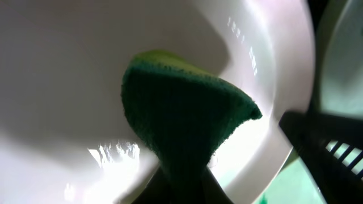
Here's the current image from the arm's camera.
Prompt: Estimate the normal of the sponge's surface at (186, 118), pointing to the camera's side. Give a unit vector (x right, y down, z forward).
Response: (0.03, 0.01, -1.00)

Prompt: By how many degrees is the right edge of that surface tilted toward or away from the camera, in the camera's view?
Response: Away from the camera by 3°.

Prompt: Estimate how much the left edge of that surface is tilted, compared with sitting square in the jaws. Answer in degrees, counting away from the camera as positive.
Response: -2

